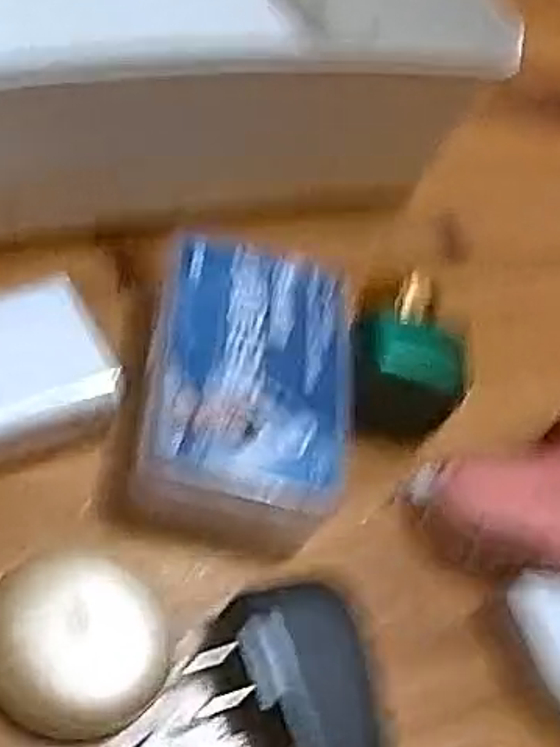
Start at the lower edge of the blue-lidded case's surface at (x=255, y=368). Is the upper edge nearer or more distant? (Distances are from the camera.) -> More distant
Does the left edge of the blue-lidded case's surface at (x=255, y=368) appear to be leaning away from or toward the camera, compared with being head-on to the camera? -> Toward the camera
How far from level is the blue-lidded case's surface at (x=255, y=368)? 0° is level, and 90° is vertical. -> 1 deg
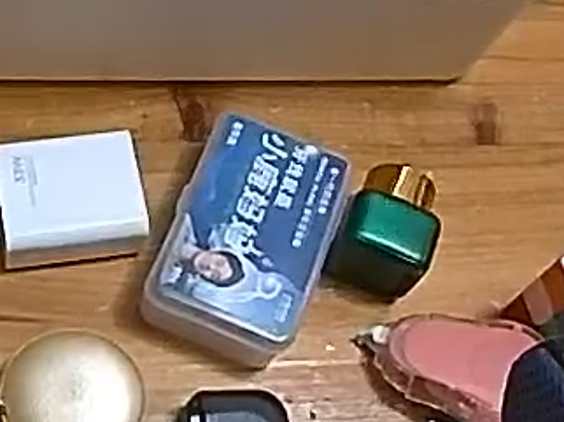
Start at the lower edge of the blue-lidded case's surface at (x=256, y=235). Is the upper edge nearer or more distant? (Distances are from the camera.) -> More distant
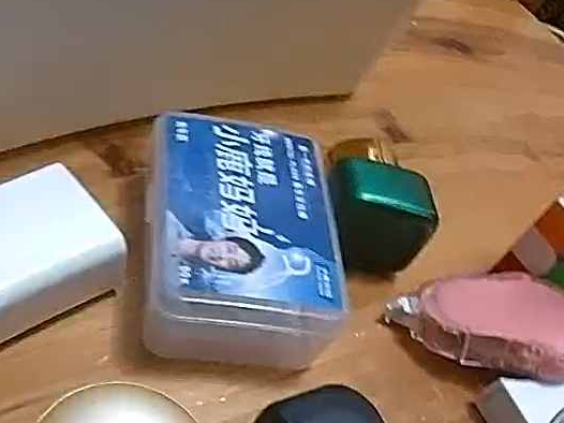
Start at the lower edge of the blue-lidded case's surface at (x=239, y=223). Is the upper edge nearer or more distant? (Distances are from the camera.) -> More distant
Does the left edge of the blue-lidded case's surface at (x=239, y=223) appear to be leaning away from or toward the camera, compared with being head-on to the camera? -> Toward the camera
